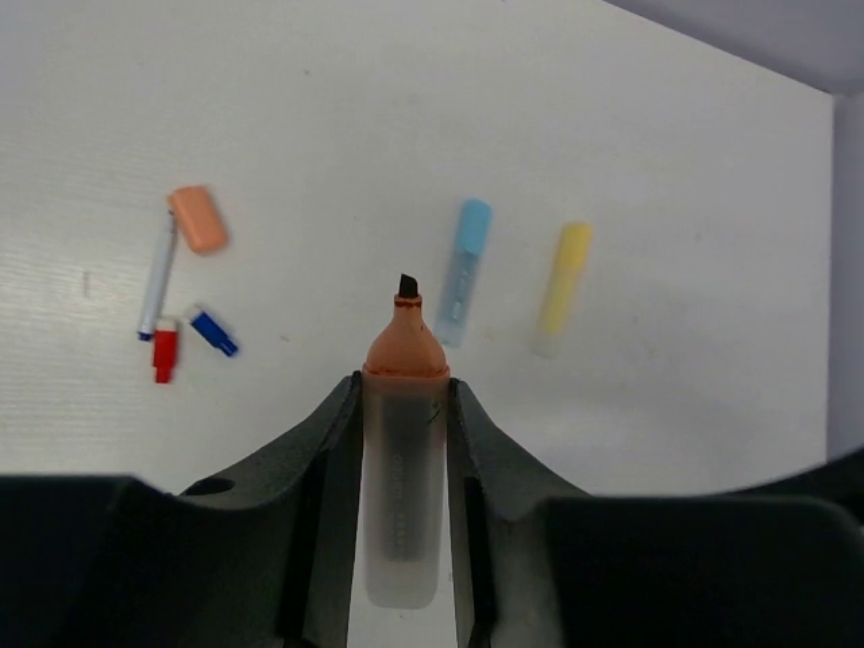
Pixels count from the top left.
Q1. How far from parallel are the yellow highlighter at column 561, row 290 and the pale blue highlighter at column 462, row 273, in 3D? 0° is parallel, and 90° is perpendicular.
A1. 3°

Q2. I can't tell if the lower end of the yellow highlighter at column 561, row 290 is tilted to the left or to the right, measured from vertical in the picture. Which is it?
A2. To the left

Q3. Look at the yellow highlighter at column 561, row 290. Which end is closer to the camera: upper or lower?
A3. The lower end

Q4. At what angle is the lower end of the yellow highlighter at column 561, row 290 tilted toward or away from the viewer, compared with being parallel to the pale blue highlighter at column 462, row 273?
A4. Toward the viewer by 1°

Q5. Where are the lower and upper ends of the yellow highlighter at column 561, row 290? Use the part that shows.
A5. column 542, row 356 and column 580, row 222

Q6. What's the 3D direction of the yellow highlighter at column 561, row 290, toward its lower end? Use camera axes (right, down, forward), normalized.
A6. (-0.29, 0.95, -0.09)

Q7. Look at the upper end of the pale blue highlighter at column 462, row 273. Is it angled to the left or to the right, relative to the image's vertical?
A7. To the right

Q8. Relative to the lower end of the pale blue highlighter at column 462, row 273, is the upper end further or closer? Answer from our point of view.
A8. Further

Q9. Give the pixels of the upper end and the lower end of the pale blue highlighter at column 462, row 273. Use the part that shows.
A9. column 480, row 199 and column 443, row 345

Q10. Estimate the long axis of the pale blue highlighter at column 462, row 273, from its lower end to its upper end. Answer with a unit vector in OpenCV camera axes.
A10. (0.25, -0.97, 0.08)

